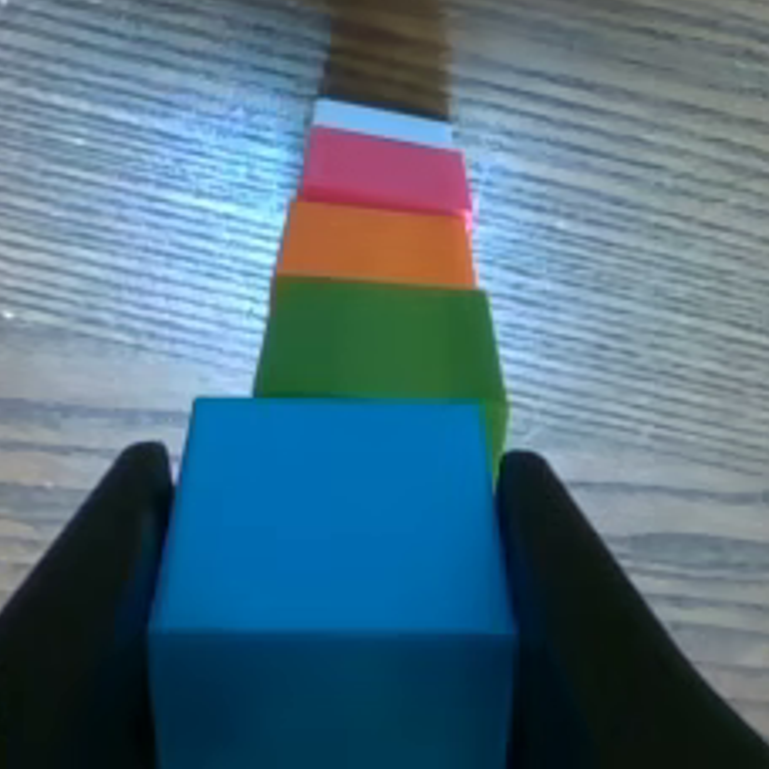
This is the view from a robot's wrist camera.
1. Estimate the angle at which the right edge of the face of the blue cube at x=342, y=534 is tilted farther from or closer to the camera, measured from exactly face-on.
3° farther.
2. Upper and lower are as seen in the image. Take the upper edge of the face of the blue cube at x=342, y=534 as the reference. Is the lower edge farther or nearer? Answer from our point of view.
Nearer.
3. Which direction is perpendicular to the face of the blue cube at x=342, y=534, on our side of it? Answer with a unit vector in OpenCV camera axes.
[0.05, -0.76, -0.65]
